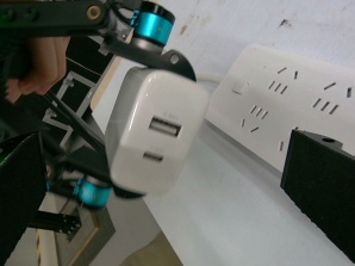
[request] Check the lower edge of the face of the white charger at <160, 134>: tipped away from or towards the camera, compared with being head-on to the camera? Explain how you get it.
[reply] Normal (right, down, forward): [0.25, 0.26, -0.93]
Result: Away.
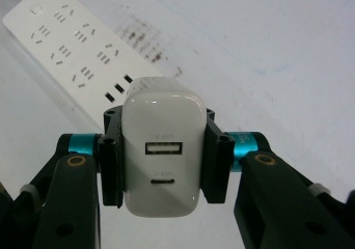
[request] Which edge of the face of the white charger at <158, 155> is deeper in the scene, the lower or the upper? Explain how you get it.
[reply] Normal (right, down, forward): [0.16, 0.25, -0.95]
Result: Lower.
